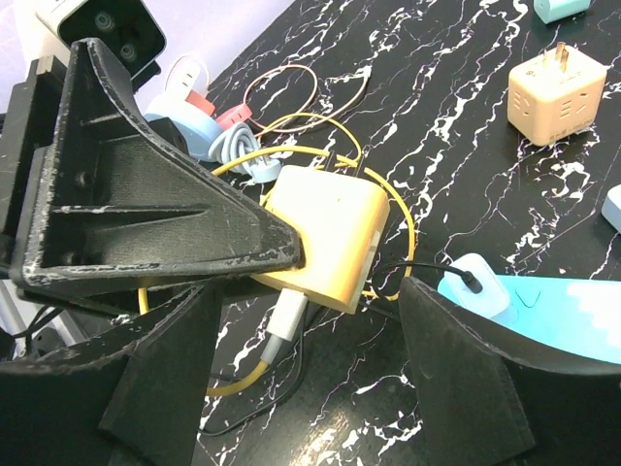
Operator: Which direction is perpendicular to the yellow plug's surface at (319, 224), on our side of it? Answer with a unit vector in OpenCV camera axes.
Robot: [-0.27, -0.37, -0.89]
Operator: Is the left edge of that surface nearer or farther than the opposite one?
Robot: farther
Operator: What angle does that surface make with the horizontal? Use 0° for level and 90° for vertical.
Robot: 10°
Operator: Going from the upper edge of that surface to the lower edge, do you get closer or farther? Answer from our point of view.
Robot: closer
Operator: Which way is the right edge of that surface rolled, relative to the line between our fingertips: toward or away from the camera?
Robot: toward the camera
